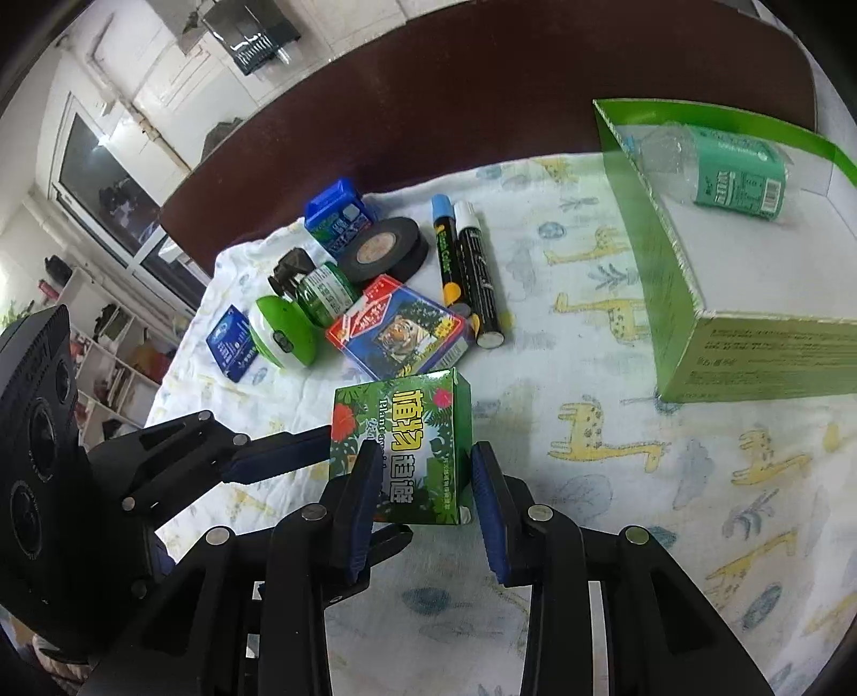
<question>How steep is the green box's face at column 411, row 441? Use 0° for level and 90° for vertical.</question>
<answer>9°</answer>
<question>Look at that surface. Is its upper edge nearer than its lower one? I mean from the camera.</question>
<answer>No</answer>
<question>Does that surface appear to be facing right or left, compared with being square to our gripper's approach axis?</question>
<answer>Left</answer>
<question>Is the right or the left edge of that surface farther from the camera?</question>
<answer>Left</answer>
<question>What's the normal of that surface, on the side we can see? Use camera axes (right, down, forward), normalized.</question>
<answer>[-0.42, -0.40, -0.82]</answer>
